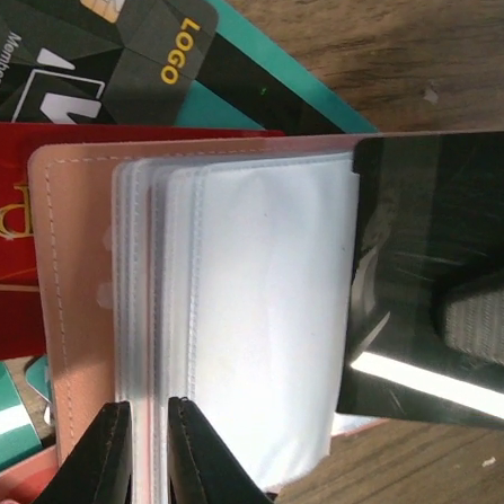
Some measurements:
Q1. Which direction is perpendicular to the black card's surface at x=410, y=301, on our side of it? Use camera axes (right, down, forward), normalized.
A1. [0.06, 0.24, -0.97]

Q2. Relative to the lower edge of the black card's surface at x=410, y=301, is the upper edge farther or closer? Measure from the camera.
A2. Closer

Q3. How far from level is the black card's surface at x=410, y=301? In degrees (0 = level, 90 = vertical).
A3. 31°

